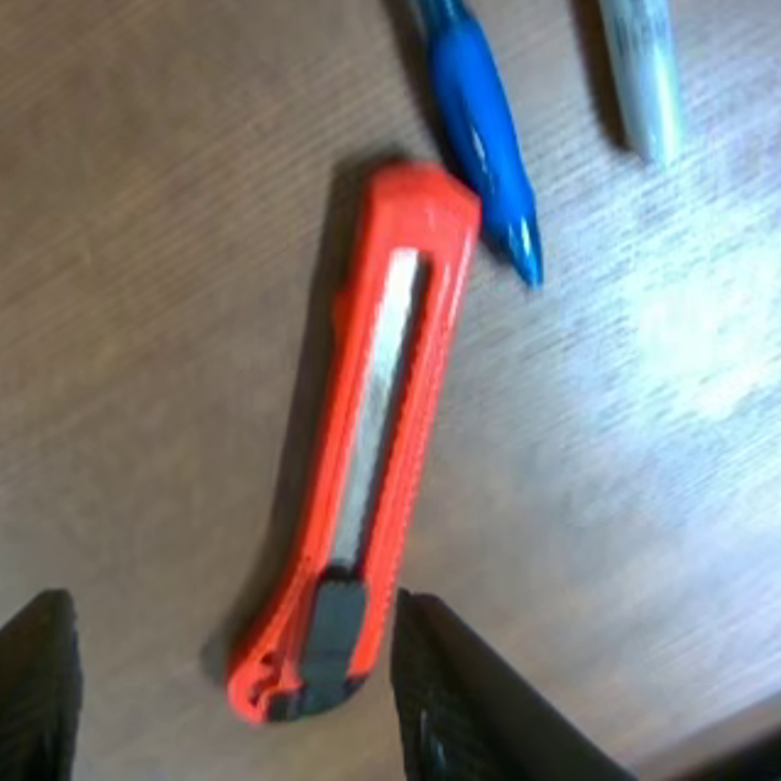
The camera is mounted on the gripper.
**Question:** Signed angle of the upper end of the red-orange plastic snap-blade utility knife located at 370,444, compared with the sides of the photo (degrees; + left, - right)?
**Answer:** -14

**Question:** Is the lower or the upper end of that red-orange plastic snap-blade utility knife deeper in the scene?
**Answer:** Lower.

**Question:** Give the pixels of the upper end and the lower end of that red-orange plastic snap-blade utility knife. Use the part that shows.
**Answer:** 440,167 and 295,737

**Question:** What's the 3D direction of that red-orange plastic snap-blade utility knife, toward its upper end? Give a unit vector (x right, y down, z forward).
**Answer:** (0.23, -0.89, -0.39)

